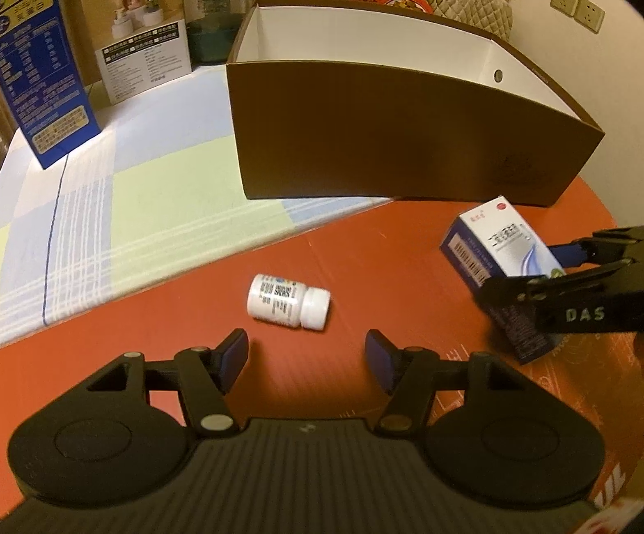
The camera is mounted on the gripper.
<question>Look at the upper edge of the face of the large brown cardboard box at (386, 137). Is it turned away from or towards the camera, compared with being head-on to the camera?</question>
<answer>Towards the camera.</answer>
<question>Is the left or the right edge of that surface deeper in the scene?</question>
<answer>The right edge.</answer>
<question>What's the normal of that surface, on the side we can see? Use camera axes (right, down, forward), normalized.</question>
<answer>x=0.09, y=0.88, z=-0.47</answer>
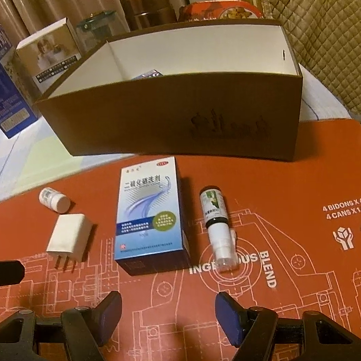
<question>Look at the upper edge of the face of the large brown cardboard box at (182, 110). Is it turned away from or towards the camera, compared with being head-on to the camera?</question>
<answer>Towards the camera.</answer>
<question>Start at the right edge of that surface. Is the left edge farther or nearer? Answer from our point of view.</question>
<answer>Farther.</answer>
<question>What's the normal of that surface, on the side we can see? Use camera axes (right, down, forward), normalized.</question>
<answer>x=-0.23, y=0.78, z=-0.59</answer>
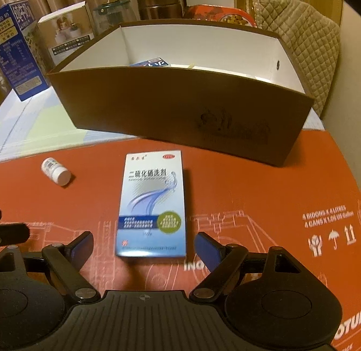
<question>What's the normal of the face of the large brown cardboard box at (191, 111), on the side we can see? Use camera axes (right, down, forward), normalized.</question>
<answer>x=-0.27, y=0.82, z=-0.51</answer>
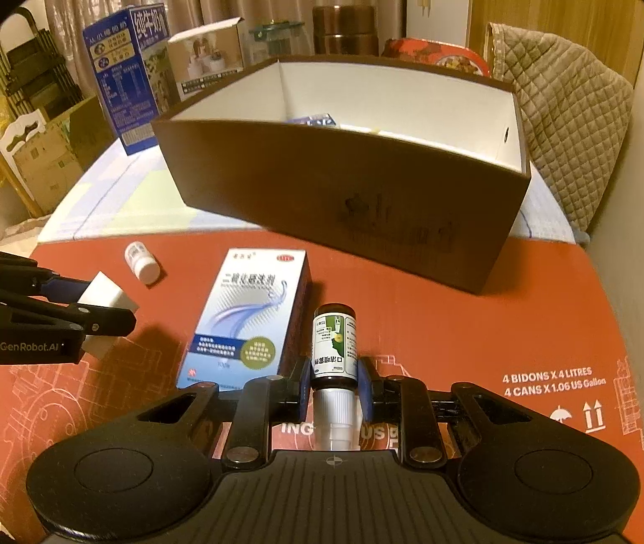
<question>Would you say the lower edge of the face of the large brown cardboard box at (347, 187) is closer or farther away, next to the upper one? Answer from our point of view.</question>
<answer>Farther away.</answer>
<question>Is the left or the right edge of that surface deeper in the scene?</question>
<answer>The left edge.</answer>
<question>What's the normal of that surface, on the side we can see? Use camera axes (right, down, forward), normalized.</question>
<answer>x=-0.45, y=0.73, z=-0.52</answer>
